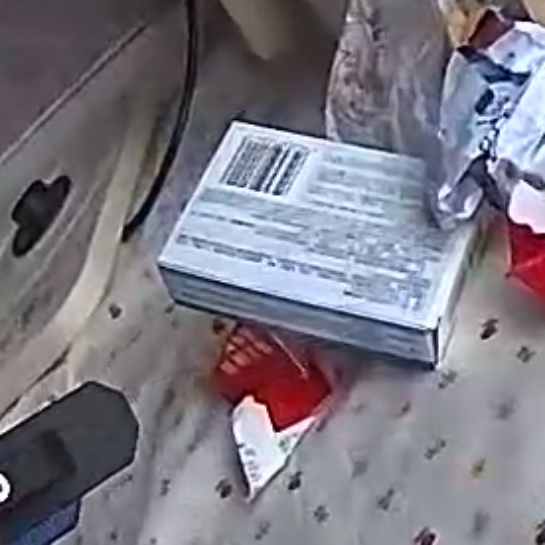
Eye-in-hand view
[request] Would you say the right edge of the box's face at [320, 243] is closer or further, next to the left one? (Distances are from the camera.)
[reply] closer
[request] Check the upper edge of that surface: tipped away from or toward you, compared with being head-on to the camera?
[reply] away
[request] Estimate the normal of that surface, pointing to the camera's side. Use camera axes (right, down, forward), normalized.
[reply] x=-0.26, y=-0.60, z=-0.75
